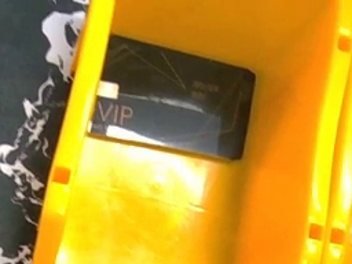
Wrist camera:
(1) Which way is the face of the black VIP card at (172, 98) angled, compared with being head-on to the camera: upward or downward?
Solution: Up.
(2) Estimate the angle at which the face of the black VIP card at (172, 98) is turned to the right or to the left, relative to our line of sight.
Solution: 17° right.
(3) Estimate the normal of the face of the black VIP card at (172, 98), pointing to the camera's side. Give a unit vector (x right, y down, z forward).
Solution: (0.27, -0.36, -0.89)
